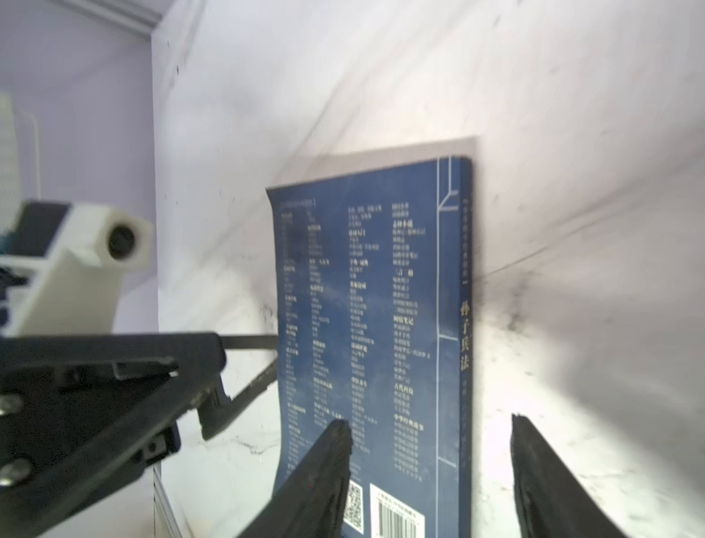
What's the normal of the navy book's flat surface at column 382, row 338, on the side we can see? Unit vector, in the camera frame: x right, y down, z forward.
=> (-0.75, 0.05, -0.66)
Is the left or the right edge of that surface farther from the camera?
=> Left.
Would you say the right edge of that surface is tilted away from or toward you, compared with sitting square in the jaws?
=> Toward.
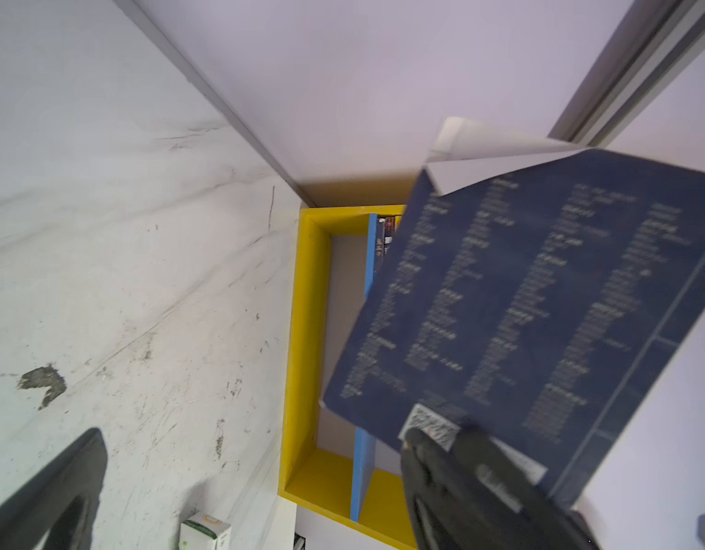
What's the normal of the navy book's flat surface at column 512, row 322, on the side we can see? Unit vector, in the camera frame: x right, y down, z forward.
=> (-0.13, -0.03, -0.99)
